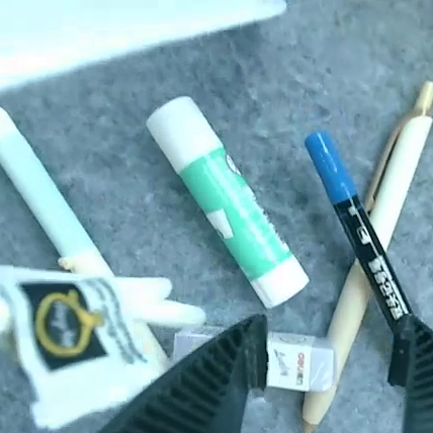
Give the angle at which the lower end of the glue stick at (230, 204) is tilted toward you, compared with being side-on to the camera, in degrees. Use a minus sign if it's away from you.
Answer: 6
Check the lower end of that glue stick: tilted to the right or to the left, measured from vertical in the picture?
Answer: Right.
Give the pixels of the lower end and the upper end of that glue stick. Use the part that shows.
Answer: (290, 297) and (165, 103)
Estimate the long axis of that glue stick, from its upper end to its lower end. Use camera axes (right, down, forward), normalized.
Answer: x=0.53, y=0.84, z=-0.09
